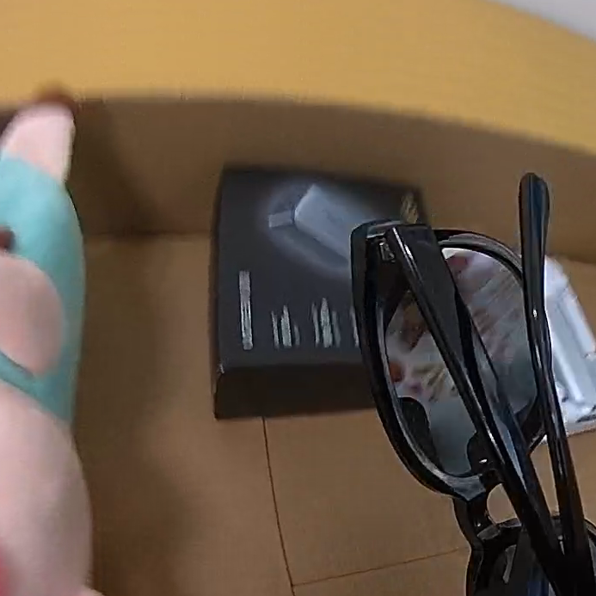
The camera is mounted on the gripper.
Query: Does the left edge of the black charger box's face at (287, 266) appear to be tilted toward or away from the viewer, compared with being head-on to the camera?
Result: Toward.
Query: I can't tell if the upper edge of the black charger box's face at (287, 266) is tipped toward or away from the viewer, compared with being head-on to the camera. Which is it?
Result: Away.
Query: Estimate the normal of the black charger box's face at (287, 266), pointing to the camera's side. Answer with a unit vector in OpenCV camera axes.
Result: (0.22, -0.55, -0.80)
